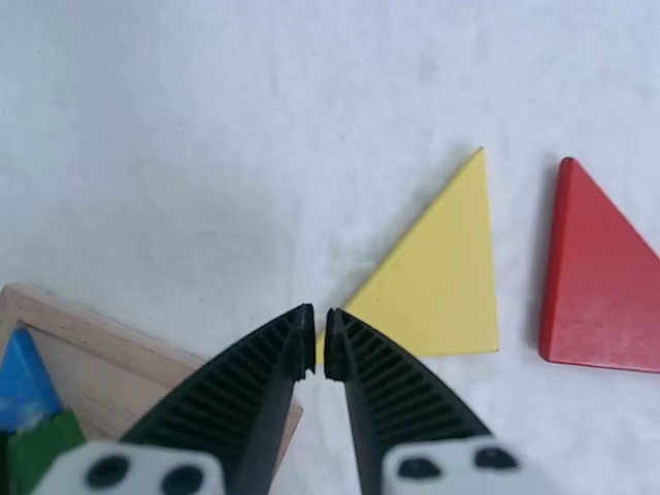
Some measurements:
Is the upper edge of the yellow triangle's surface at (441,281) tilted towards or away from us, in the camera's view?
towards

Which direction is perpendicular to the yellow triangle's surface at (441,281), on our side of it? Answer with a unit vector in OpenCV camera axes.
[-0.09, 0.11, -0.99]

